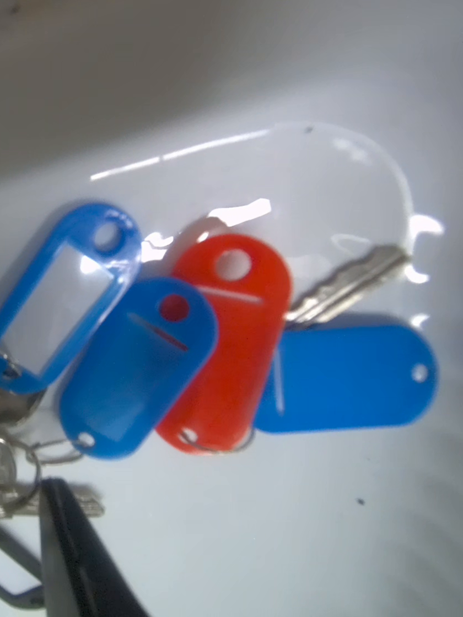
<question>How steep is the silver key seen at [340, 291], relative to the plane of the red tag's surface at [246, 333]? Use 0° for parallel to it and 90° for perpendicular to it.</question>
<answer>6 degrees</answer>
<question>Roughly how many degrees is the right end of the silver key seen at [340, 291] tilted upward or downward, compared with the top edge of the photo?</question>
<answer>34 degrees upward</answer>
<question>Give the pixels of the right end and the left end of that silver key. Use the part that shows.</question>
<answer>[403, 249] and [286, 327]</answer>
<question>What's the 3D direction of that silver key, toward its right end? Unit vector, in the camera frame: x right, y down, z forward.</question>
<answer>(0.78, -0.63, 0.07)</answer>
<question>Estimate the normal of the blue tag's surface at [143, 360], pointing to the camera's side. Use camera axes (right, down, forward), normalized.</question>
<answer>(0.23, 0.22, -0.95)</answer>
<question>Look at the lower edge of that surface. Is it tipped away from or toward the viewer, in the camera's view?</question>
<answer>away from the viewer</answer>
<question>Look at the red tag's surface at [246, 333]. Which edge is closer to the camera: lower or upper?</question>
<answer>the upper edge</answer>
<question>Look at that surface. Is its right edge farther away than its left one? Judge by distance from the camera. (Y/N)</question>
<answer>Y</answer>
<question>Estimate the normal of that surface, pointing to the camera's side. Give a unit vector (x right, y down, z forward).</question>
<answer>(0.42, 0.27, -0.87)</answer>
